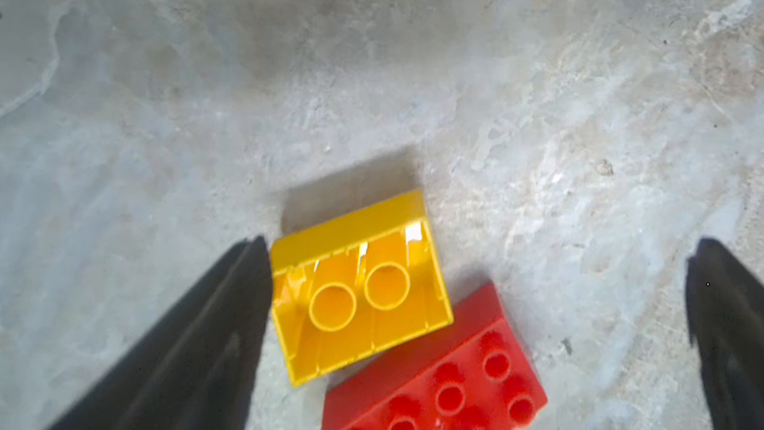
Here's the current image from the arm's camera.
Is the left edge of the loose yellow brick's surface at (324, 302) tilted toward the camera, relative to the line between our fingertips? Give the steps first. Normal (right, down, forward): (0.01, 0.40, -0.92)
Line between the fingertips: (0.99, 0.03, -0.15)
Result: Yes.
